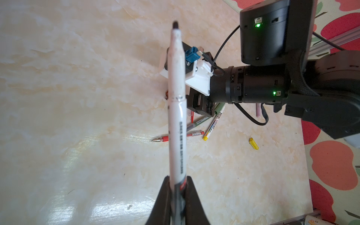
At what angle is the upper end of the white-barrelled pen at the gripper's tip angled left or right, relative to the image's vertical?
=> Left by 1°
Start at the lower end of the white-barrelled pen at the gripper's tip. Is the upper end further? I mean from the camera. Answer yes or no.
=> No
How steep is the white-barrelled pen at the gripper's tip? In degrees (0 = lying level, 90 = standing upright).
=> 21°
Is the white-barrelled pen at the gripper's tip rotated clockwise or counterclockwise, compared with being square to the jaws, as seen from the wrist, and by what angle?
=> Counterclockwise by 1°
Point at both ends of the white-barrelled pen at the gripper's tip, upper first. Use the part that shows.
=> (176, 21) and (178, 224)
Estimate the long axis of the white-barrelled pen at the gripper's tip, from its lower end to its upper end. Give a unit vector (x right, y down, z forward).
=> x=-0.01, y=-0.97, z=-0.25
